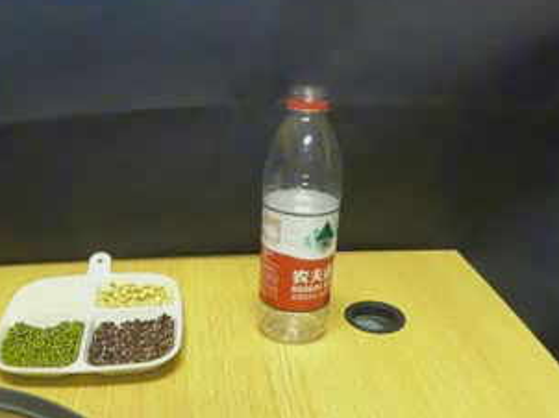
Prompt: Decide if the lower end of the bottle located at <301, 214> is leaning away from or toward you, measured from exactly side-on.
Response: away

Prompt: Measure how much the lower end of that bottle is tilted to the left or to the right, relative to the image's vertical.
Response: 4 deg left

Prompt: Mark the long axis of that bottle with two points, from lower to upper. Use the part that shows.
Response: <290, 343> and <309, 85>

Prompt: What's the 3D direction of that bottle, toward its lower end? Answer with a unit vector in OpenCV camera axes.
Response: (-0.06, 0.98, 0.18)

